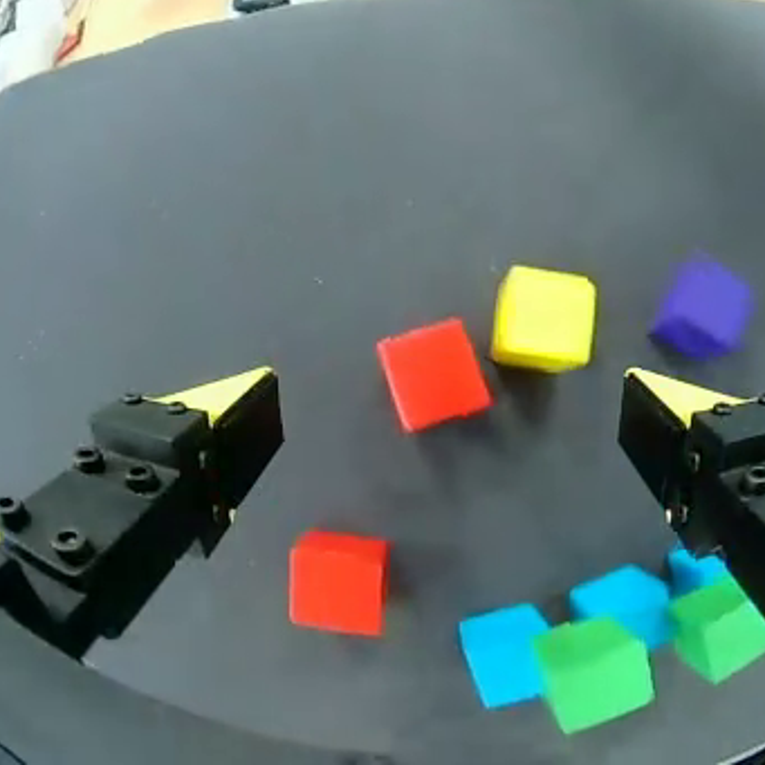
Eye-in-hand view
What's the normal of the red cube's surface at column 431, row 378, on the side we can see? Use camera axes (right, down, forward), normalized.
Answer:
[-0.11, -0.09, -0.99]
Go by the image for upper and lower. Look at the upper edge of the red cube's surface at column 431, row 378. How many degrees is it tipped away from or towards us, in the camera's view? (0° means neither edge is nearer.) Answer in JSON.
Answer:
{"direction": "away", "degrees": 6}
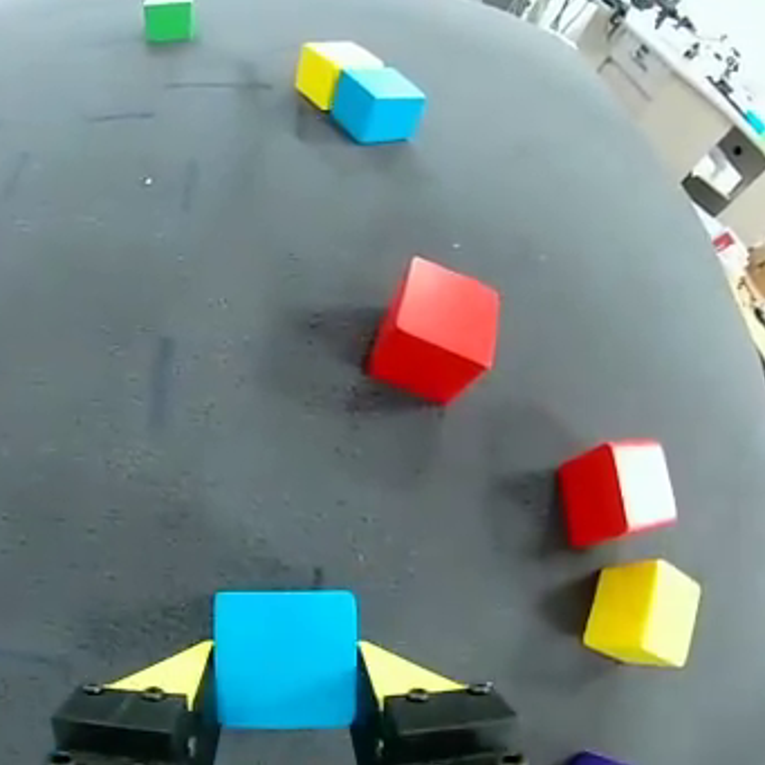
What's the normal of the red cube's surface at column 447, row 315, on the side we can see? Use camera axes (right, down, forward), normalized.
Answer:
[0.30, -0.40, -0.87]
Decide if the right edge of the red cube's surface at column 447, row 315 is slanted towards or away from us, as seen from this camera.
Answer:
Away.
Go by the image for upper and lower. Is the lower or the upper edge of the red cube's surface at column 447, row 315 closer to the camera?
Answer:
Lower.
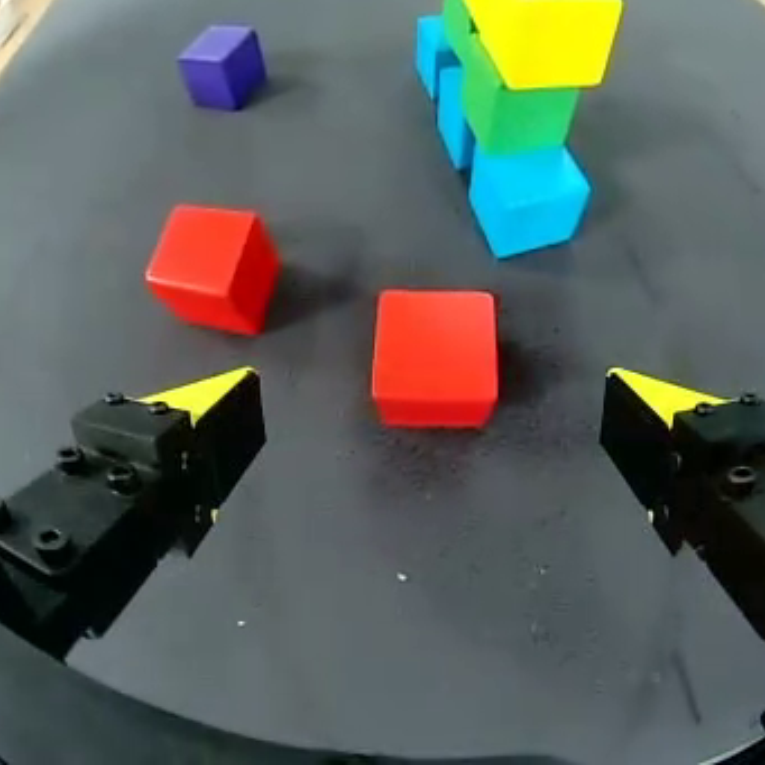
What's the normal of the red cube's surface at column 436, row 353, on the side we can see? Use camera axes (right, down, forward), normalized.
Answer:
[-0.08, -0.30, -0.95]
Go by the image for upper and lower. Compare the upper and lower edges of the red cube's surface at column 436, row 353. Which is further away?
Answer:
Upper.
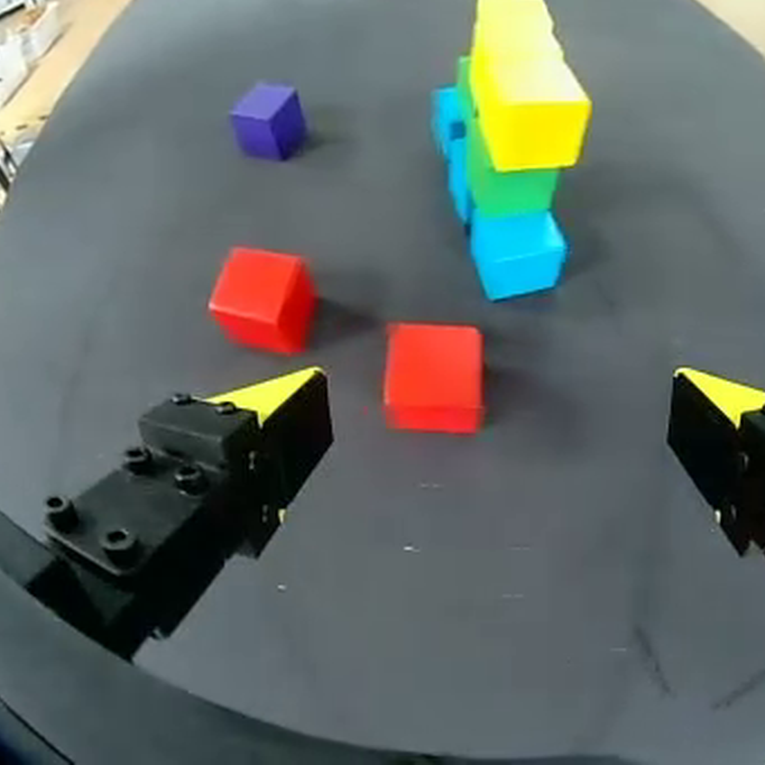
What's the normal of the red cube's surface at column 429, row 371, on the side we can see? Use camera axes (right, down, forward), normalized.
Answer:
[-0.12, -0.36, -0.92]
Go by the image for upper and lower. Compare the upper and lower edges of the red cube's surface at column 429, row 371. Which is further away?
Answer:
Upper.
